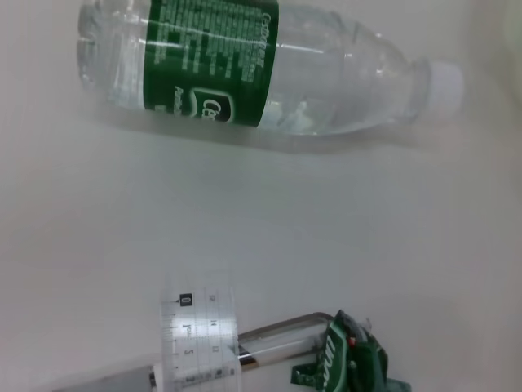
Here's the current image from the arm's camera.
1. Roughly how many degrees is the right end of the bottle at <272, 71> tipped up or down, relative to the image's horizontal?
Down by 7 deg.
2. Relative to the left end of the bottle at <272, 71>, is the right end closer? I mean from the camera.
No.
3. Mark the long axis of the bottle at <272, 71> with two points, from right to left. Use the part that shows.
<463, 94> and <77, 45>
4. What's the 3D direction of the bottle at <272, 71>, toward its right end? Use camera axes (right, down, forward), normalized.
(0.97, 0.06, 0.25)
